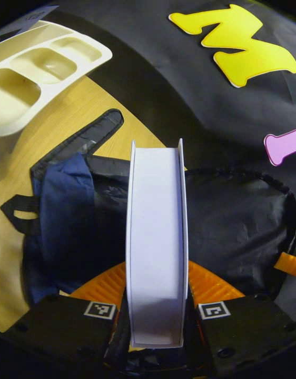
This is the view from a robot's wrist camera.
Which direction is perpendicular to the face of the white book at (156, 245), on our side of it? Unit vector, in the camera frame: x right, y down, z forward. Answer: [-0.05, -0.36, -0.93]
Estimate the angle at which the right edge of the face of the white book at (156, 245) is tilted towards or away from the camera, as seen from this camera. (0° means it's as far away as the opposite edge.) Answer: 0°
